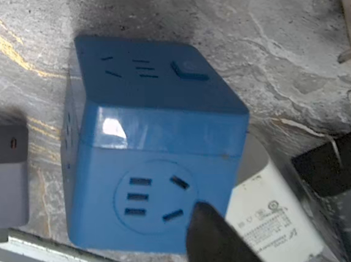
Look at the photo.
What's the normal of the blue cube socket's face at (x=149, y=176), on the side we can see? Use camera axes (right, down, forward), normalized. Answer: x=0.30, y=0.51, z=-0.81
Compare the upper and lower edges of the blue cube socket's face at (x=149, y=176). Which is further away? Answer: The lower edge
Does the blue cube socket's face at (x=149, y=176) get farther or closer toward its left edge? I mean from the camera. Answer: Closer
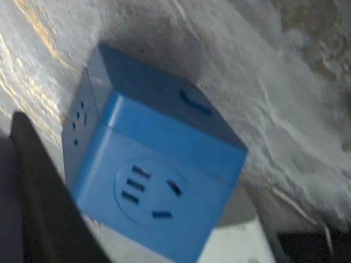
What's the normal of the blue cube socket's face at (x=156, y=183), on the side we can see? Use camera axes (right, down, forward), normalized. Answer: x=0.26, y=0.45, z=-0.85
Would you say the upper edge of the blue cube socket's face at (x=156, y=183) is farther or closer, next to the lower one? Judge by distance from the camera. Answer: Closer
